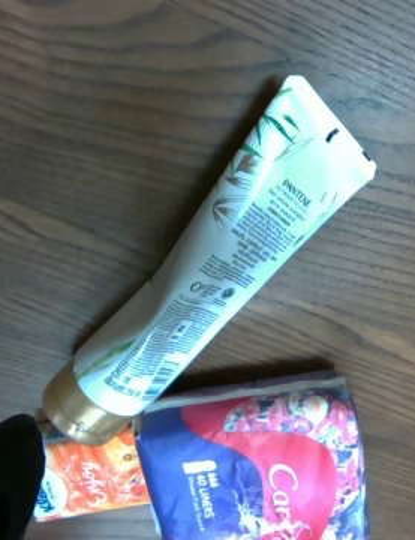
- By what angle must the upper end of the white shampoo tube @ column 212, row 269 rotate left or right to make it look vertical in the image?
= turn it 40° left
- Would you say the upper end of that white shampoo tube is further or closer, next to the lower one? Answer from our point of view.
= closer
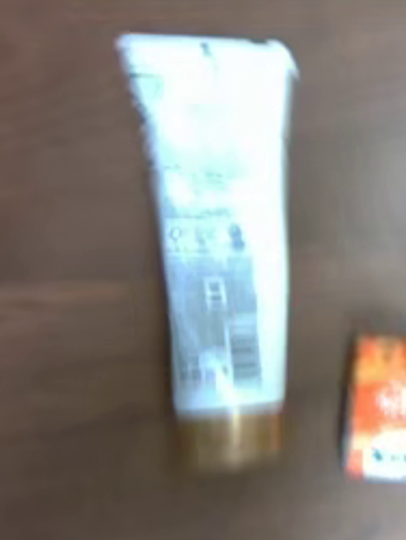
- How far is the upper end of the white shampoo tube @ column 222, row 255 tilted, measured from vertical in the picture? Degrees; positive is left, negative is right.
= 2
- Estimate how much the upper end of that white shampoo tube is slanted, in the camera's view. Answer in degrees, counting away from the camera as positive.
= -3
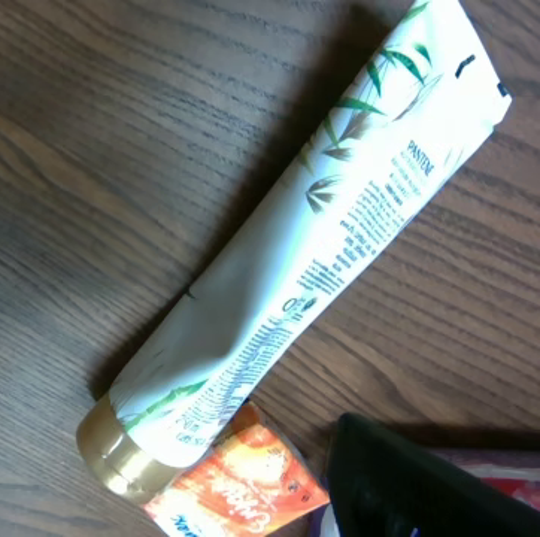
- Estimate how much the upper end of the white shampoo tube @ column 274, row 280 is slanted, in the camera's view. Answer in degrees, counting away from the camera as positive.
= -4
